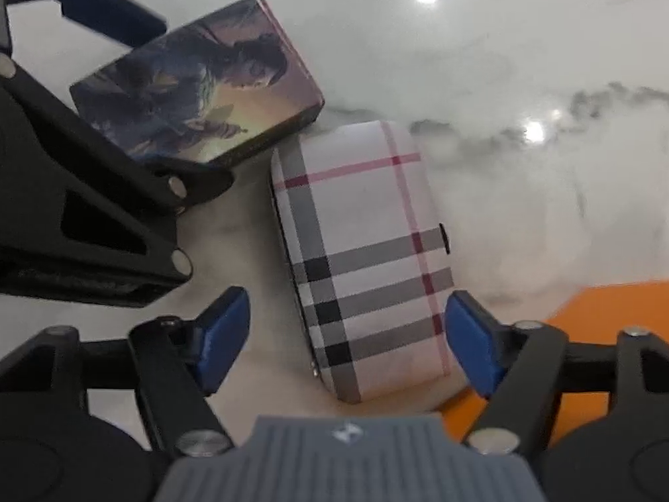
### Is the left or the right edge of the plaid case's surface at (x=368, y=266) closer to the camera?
Left.

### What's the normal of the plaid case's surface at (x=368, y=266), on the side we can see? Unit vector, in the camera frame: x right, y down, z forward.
x=0.21, y=-0.08, z=-0.97

